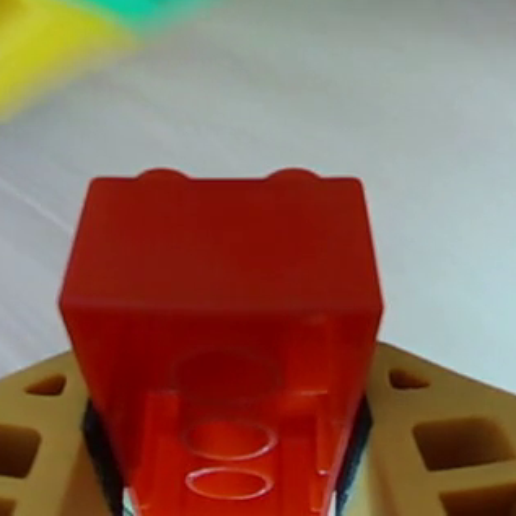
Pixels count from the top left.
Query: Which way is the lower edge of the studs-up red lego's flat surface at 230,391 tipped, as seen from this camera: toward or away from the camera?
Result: Away from the camera.
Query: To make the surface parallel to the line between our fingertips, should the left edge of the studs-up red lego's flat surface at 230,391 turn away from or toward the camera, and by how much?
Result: Turn it 3 degrees toward the camera.
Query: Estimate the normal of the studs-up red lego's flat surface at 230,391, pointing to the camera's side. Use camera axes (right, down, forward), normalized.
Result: [-0.01, 0.62, -0.78]
